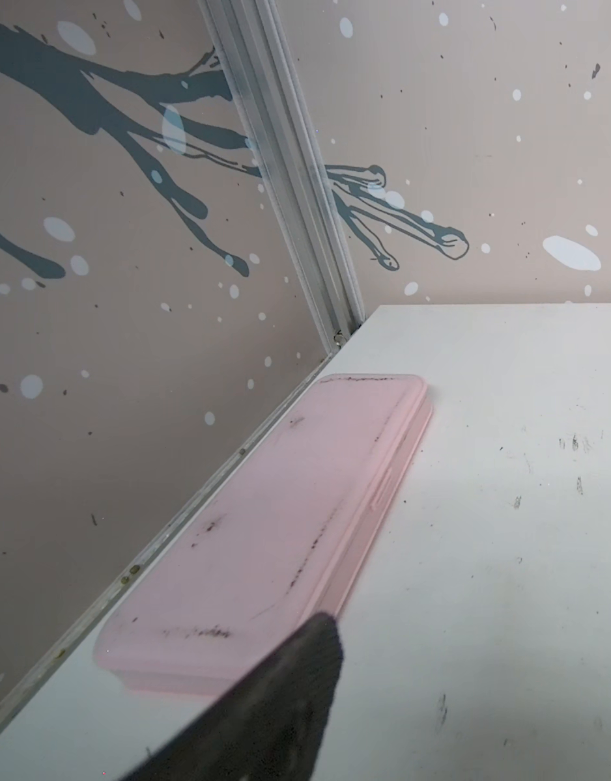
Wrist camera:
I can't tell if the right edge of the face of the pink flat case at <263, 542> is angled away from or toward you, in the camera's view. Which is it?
toward me
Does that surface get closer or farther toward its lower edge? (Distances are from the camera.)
closer
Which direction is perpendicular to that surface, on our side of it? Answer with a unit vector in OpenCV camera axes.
[-0.29, -0.81, -0.52]
